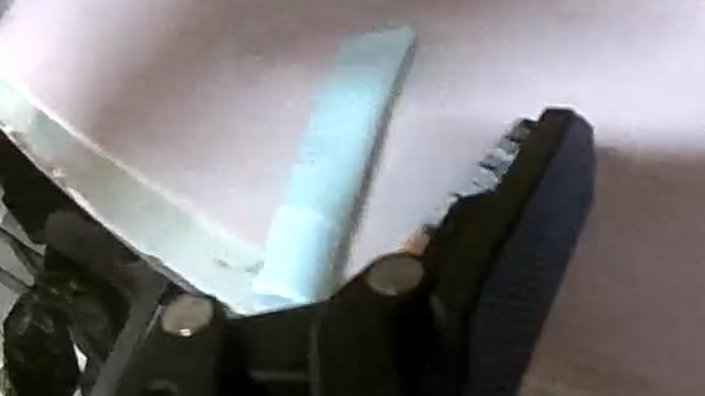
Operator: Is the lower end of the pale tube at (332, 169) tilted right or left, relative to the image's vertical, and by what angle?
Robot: left by 17 deg
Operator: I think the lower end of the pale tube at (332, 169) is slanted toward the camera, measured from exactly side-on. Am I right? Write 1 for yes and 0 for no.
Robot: 1
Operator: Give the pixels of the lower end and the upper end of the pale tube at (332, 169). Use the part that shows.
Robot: (290, 323) and (386, 17)
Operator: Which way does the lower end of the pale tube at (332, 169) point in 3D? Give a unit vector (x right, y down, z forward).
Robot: (-0.27, 0.81, -0.52)
